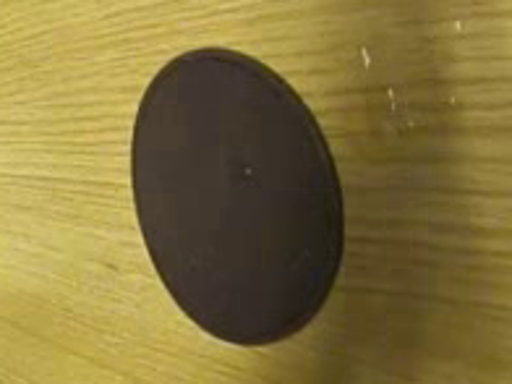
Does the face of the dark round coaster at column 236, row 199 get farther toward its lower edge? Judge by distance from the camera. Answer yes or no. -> Yes.
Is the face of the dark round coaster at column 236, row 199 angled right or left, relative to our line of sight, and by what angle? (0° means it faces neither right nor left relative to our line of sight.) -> Left by 46 degrees.
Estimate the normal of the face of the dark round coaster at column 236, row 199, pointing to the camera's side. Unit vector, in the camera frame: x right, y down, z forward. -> x=-0.70, y=0.16, z=-0.70
